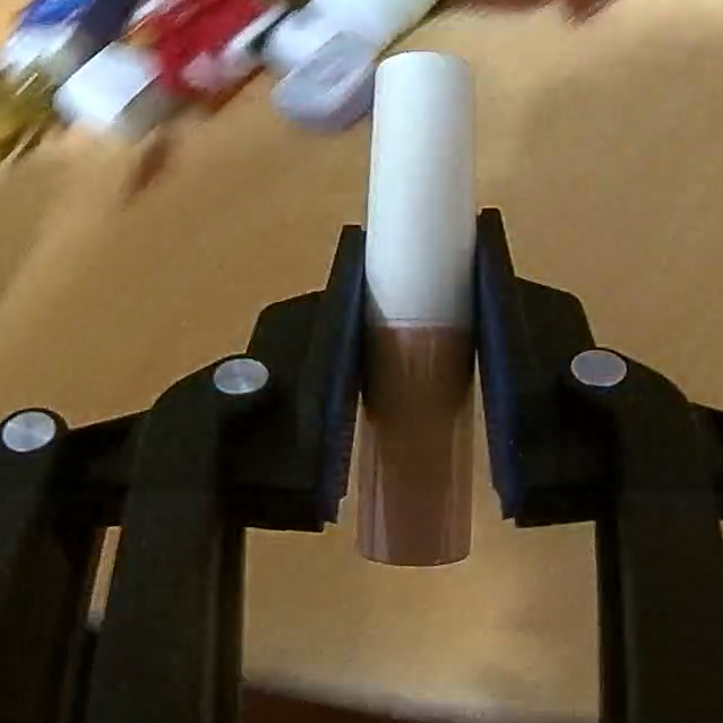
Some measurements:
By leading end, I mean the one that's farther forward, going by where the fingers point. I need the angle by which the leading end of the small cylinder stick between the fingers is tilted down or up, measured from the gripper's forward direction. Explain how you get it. Ends: upper (426, 52); lower (409, 568)
Axis, lower to upper (right, down, forward): (0.04, -0.99, -0.09)
Fingers: (0.08, -0.62, 0.78)
Result: 56° up.
